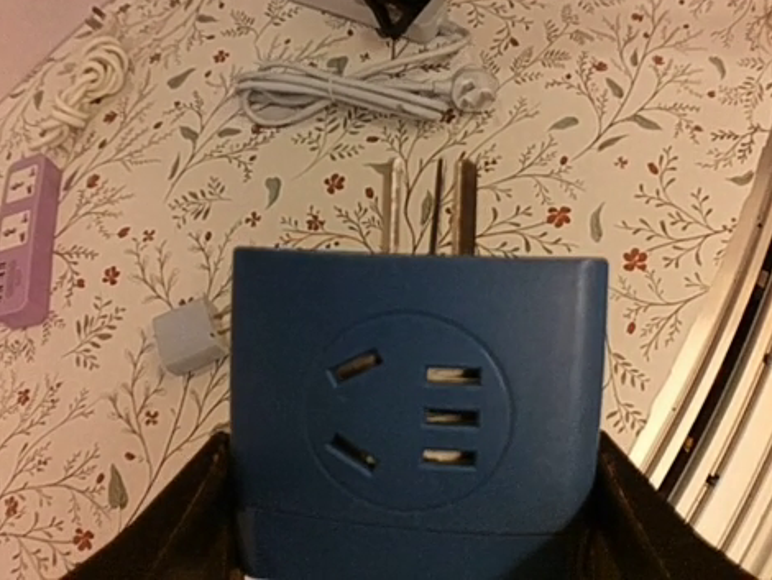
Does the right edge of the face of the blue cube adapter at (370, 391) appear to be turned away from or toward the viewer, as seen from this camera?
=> toward
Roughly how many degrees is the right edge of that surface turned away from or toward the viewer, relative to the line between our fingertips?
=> toward by 8 degrees
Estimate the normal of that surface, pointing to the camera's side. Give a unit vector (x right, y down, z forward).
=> [-0.18, 0.02, -0.98]
